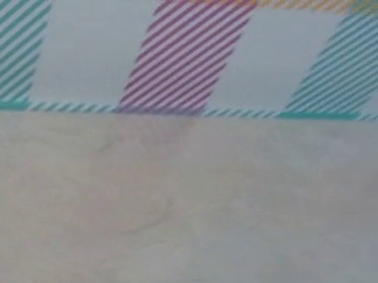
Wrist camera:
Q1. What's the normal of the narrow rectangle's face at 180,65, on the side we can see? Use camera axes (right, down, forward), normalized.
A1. x=0.46, y=0.55, z=-0.70

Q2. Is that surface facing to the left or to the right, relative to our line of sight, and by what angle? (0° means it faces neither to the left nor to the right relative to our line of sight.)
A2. 31 deg to the right

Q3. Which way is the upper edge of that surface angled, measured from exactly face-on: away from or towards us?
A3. towards us

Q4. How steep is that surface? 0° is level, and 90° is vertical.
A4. 88 deg

